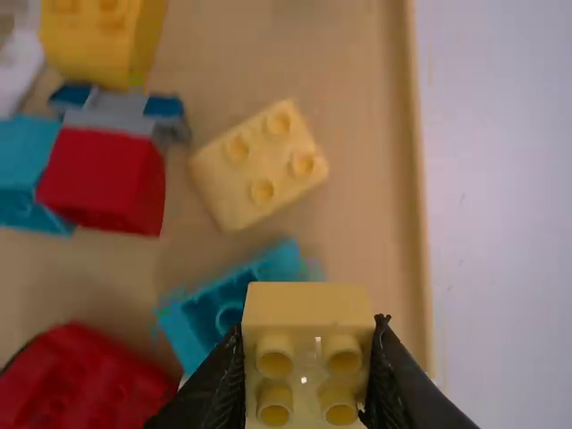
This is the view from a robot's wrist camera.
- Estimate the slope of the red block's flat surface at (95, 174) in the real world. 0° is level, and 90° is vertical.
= 21°
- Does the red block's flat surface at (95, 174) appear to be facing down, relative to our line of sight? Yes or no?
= No
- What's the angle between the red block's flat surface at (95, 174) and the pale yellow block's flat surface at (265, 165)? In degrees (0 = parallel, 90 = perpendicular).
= 16°
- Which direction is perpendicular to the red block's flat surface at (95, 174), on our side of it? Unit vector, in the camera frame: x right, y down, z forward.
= [0.08, -0.25, -0.97]
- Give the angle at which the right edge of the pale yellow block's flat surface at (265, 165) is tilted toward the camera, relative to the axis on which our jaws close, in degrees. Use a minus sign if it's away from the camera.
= 2
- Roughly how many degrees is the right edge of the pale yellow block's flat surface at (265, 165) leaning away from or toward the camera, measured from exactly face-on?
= Toward by 6°
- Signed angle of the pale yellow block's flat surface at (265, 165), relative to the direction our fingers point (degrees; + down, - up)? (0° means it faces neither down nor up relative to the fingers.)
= -26
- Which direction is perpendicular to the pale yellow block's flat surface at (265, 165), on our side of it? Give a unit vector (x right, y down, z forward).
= [-0.06, -0.01, -1.00]
